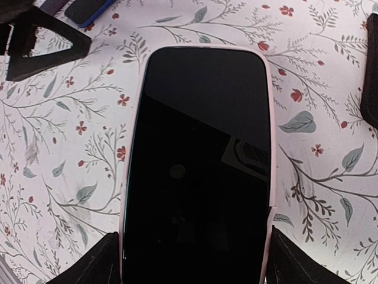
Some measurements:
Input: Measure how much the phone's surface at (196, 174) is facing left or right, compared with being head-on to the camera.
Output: 2 deg left.
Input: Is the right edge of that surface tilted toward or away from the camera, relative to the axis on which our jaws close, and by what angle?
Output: 3 deg toward.
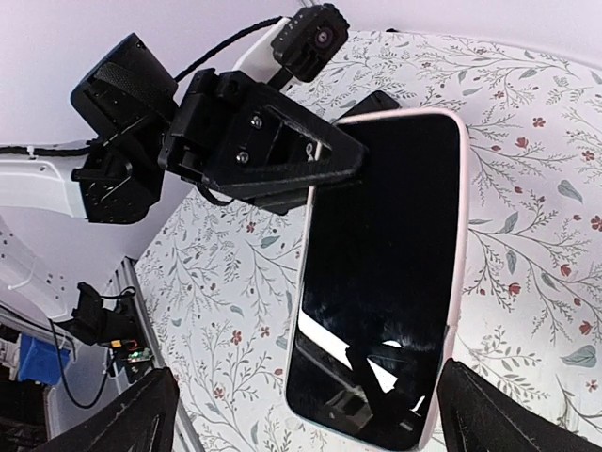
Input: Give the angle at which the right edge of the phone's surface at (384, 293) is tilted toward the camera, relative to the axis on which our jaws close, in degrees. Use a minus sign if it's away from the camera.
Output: 36
